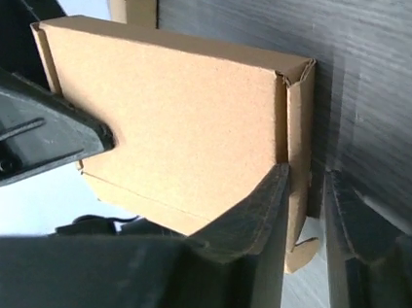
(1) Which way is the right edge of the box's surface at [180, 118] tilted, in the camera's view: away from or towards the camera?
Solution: Towards.
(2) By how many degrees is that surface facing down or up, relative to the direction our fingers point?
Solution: Up by 23 degrees.
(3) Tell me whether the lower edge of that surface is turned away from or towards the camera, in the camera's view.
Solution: Away.
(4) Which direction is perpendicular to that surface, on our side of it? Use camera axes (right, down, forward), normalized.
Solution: [-0.61, 0.47, -0.64]
